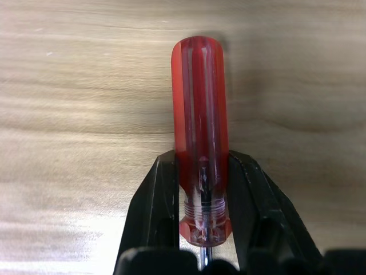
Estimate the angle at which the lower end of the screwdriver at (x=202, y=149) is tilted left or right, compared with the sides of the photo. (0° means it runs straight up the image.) 3° right
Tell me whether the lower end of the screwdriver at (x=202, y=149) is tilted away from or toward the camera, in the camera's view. away from the camera
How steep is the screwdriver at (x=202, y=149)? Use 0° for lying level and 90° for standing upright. 7°
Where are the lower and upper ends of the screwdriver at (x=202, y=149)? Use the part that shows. (x=208, y=267) and (x=196, y=36)
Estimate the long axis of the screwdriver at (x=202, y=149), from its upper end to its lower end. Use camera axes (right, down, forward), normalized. x=0.06, y=0.99, z=0.09
